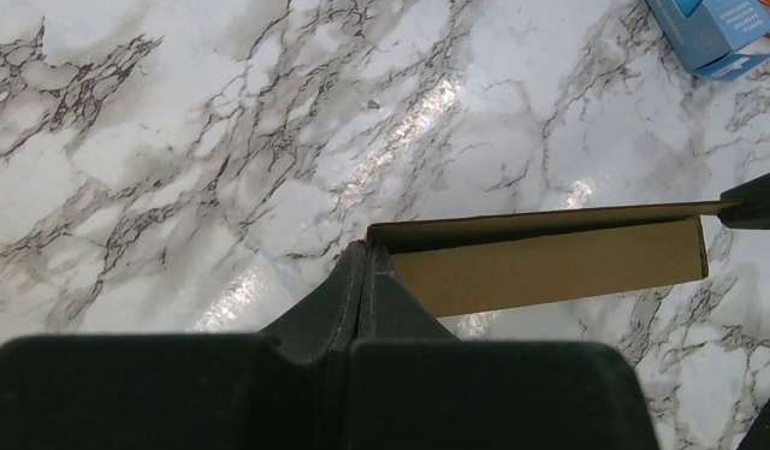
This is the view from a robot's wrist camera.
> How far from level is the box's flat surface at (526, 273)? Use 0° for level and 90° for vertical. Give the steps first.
Normal (right, down, forward): (0.23, 0.07, -0.97)
Up: (0.15, -0.12, -0.98)
Result: 12°
